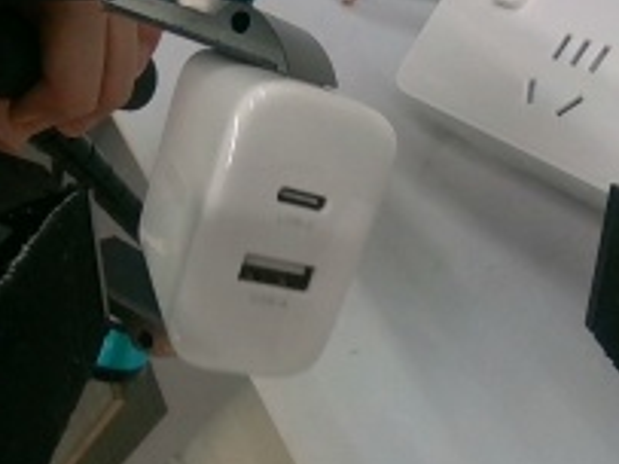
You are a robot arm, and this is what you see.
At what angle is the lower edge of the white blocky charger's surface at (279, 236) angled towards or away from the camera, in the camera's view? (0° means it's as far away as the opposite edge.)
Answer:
Away by 18 degrees.
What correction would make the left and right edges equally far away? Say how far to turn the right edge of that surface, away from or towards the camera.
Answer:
Turn it towards the camera by 7 degrees.
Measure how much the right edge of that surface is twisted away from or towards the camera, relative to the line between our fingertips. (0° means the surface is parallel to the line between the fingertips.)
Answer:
Away by 8 degrees.
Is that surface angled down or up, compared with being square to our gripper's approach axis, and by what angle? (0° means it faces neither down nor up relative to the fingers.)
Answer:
Down by 2 degrees.
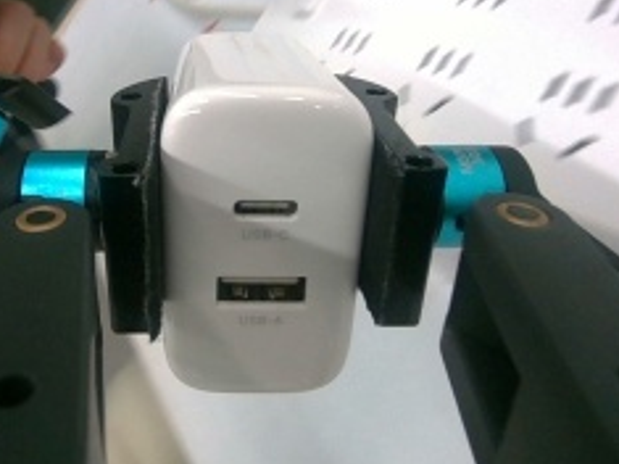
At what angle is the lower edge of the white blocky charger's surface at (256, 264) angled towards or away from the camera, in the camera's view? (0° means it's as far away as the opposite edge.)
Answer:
Away by 28 degrees.
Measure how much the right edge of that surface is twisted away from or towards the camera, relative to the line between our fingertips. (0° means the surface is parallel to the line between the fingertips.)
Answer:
Towards by 2 degrees.
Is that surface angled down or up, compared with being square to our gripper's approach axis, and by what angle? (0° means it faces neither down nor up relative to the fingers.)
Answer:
Up by 1 degree.
